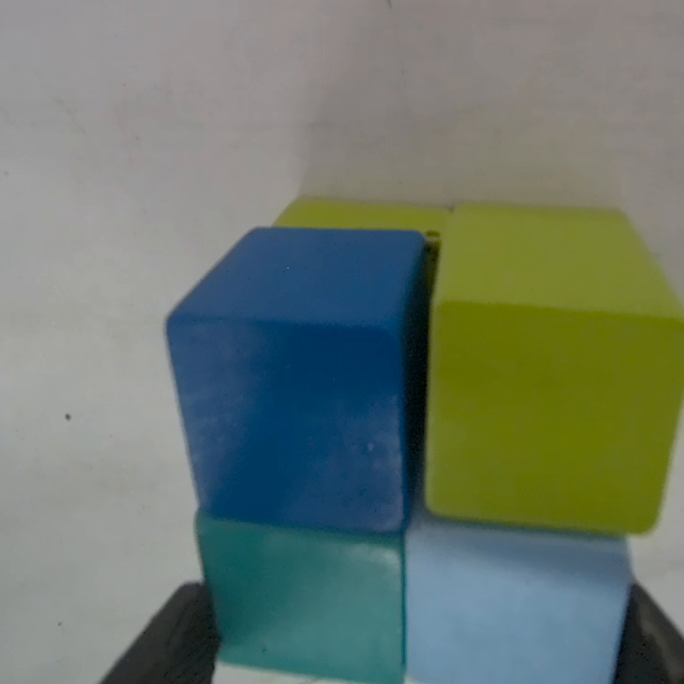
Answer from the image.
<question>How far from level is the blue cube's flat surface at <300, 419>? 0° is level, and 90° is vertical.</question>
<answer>1 degree.</answer>
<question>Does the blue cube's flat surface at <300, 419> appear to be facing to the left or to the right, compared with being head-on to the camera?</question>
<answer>Left.</answer>
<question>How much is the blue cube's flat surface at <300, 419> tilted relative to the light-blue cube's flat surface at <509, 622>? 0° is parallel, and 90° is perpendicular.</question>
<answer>1 degree.</answer>
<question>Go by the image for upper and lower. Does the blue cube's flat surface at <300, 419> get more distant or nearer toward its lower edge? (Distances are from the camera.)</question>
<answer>More distant.</answer>
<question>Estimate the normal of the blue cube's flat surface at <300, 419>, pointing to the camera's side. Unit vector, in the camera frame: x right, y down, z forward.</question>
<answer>x=-0.23, y=0.47, z=-0.85</answer>
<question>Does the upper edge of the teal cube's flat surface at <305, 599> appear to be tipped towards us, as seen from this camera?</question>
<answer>Yes.</answer>
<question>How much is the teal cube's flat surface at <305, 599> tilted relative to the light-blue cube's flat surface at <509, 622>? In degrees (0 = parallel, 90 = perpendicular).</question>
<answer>0 degrees.</answer>
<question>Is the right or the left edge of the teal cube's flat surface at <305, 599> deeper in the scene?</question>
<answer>Left.</answer>
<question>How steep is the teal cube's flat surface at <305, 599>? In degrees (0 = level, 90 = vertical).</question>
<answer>1 degree.</answer>
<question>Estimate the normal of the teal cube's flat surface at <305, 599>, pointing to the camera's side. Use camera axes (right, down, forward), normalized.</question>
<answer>x=-0.23, y=0.48, z=-0.85</answer>
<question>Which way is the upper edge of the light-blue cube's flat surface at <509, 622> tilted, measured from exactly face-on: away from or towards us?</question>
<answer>Towards.</answer>
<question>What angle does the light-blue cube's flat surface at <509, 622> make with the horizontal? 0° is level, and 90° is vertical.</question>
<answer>1 degree.</answer>
